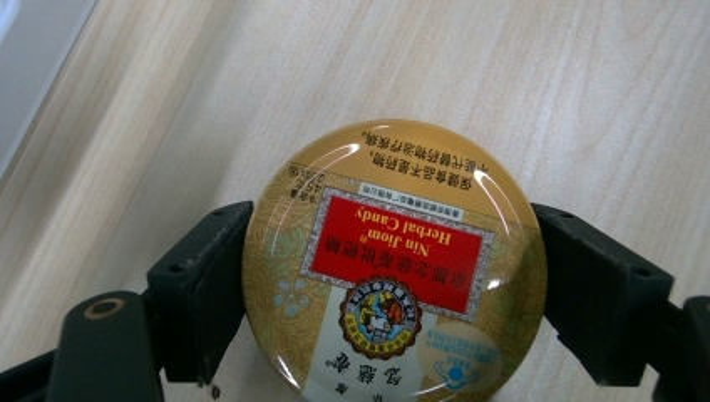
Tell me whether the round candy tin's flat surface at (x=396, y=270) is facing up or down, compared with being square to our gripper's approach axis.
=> Up
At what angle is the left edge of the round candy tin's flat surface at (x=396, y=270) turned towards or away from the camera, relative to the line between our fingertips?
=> 0°
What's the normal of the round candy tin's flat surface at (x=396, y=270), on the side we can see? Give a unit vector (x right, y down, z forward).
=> x=0.01, y=-0.11, z=-0.99
